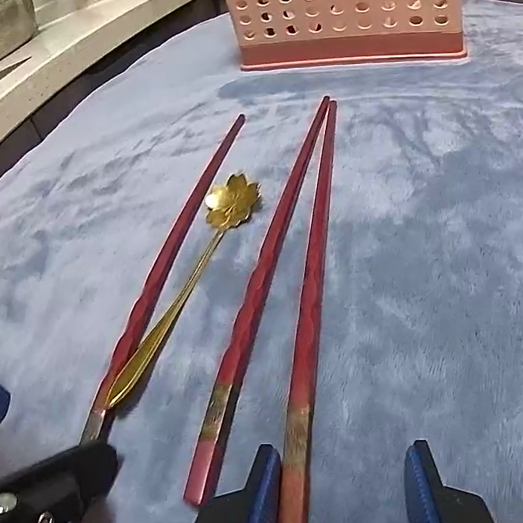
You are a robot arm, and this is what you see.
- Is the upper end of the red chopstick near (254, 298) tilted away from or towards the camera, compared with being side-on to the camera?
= Away from the camera
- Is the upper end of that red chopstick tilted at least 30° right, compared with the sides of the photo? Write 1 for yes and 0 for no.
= 0
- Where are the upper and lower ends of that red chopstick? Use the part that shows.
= (327, 97) and (195, 505)
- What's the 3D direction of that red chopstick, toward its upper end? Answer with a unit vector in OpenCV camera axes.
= (0.24, -0.70, 0.67)
